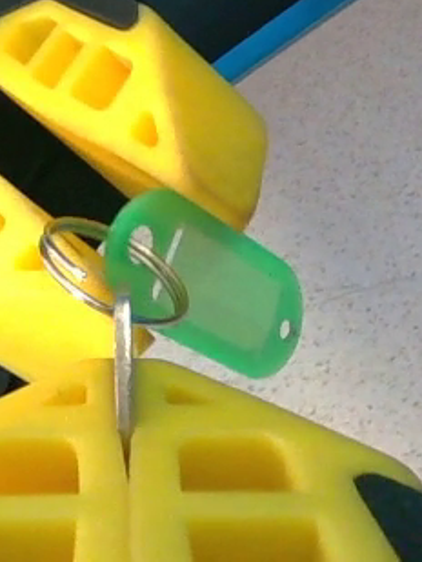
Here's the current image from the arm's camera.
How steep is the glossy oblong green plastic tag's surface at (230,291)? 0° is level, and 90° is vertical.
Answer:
84°.
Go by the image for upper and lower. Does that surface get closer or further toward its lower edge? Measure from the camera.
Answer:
Further.
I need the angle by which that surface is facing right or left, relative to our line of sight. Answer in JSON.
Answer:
{"direction": "right", "degrees": 44}
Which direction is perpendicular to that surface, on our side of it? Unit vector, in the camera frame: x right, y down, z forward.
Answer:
(0.66, 0.22, -0.72)
